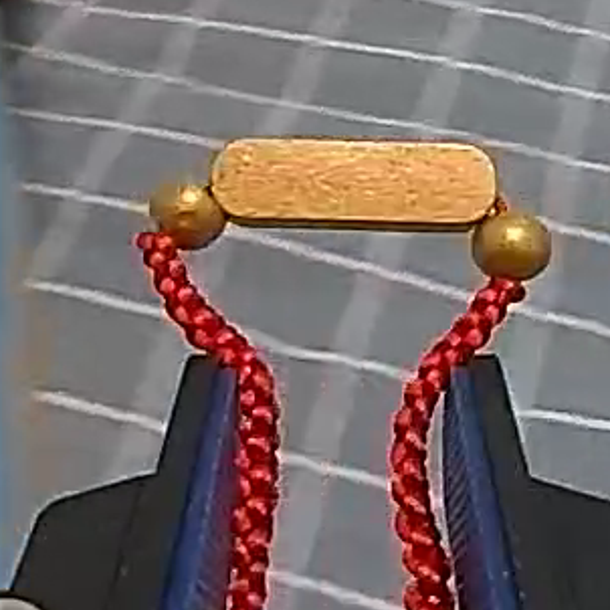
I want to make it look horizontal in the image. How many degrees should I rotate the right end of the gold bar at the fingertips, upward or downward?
Turn it 1 deg up.
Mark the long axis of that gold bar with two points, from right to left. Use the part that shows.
x=498, y=187 and x=210, y=180
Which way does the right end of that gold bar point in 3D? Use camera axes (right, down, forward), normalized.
(1.00, 0.03, -0.03)
